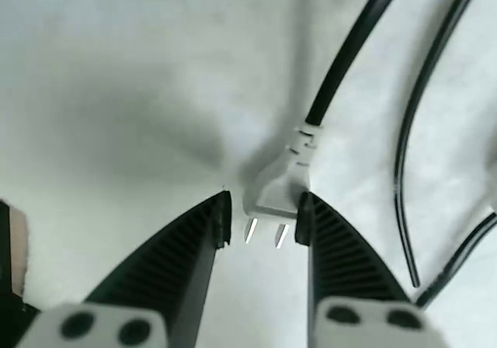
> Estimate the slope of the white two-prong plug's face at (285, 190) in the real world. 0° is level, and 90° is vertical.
11 degrees
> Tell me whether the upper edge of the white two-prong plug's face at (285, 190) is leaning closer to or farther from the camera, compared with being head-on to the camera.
Closer
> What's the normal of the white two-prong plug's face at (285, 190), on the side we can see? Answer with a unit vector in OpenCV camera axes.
[0.06, 0.39, -0.92]
